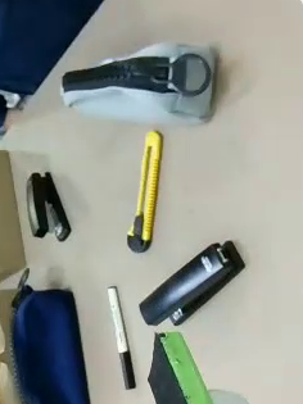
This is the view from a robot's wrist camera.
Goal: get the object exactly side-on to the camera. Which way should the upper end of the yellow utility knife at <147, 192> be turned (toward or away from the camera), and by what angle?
turn it away from the camera by 4 degrees
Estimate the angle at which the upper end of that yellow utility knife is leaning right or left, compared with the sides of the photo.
right by 8 degrees
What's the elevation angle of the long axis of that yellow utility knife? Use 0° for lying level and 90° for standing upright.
1 degree
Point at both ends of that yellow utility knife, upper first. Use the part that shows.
<155, 131> and <138, 252>
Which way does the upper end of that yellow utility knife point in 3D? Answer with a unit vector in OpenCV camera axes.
[0.15, -0.99, -0.09]
